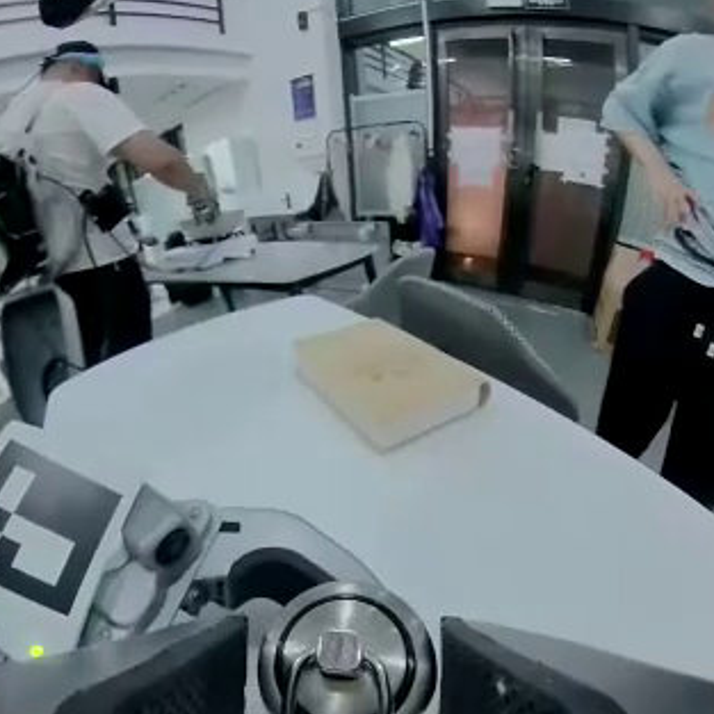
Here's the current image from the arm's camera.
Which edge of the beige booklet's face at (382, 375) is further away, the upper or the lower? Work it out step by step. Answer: Normal (right, down, forward): x=-0.04, y=-0.88, z=-0.47
Result: The upper edge.
